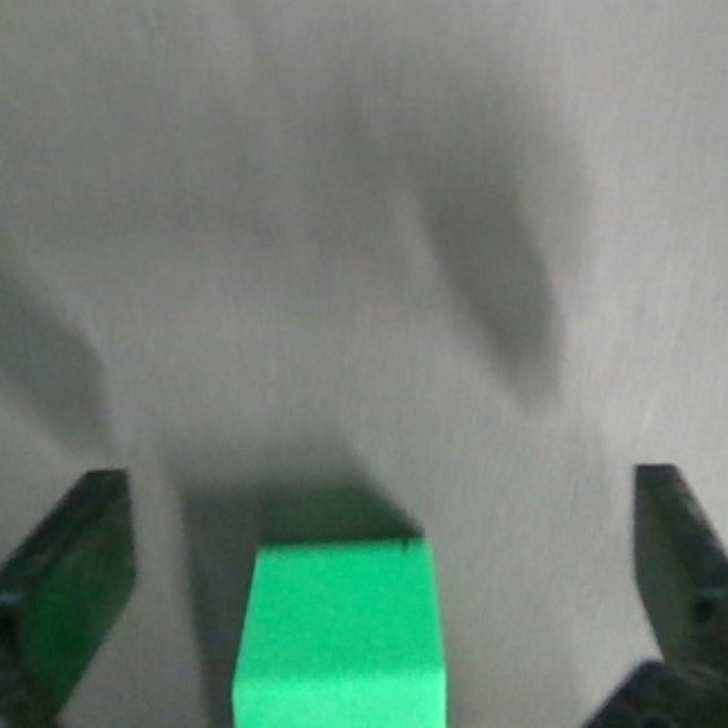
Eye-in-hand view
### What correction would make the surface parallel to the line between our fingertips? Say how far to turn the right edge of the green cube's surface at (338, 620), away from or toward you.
Turn it toward me by 3 degrees

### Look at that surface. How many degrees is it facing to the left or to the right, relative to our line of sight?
To the left by 2 degrees

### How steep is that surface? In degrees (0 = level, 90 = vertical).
87 degrees

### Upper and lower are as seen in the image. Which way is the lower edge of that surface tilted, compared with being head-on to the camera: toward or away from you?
Toward me

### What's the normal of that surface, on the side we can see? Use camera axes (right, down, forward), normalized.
x=0.00, y=-0.88, z=-0.48

